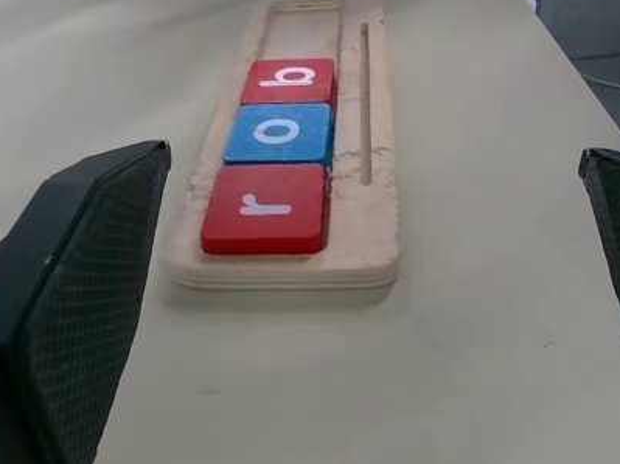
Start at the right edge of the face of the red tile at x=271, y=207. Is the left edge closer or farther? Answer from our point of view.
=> farther
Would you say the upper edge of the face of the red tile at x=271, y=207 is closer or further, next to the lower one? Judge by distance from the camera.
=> further
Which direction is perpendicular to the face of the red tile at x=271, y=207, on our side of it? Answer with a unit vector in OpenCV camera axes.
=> [-0.10, -0.70, -0.70]
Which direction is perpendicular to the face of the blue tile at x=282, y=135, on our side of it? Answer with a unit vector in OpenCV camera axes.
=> [-0.11, -0.72, -0.69]
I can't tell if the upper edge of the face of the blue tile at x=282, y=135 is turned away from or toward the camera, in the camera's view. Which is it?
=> away from the camera
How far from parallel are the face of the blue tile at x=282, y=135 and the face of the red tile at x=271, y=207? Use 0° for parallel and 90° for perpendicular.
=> 1 degree
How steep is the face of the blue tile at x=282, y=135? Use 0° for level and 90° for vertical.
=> 1 degree
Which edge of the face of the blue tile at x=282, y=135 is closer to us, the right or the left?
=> the right edge
